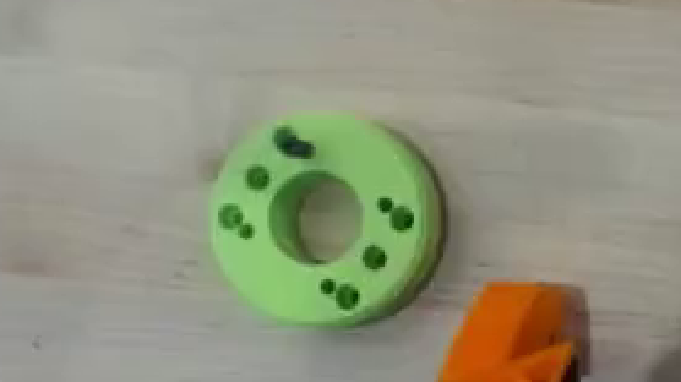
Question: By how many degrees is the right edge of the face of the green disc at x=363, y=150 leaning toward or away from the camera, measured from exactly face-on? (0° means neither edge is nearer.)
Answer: 24° toward

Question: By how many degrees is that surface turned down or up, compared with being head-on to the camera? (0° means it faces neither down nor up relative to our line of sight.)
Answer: 12° up

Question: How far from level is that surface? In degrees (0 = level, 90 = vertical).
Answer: 0°

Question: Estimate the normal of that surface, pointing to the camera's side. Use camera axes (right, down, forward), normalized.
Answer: x=-0.42, y=-0.15, z=-0.89

